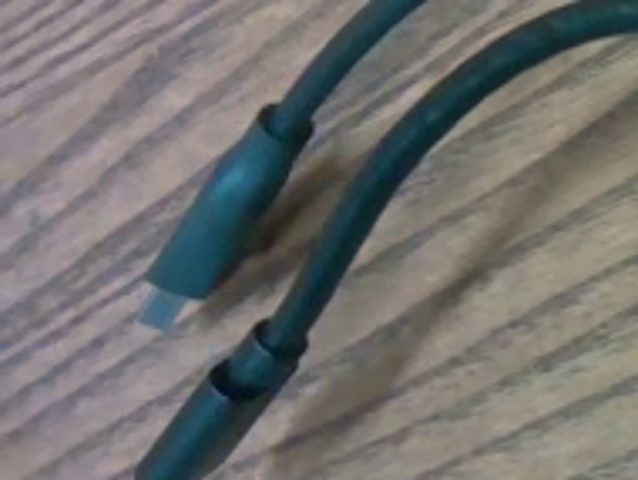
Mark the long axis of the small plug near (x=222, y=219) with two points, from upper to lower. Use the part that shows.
(x=289, y=118) and (x=151, y=325)
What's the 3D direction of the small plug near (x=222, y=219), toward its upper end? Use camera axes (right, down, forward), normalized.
[0.43, -0.76, -0.49]
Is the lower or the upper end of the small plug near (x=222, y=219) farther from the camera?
lower
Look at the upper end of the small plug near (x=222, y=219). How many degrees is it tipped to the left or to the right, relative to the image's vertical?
right by 34 degrees
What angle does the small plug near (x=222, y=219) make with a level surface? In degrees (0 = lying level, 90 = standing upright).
1 degree
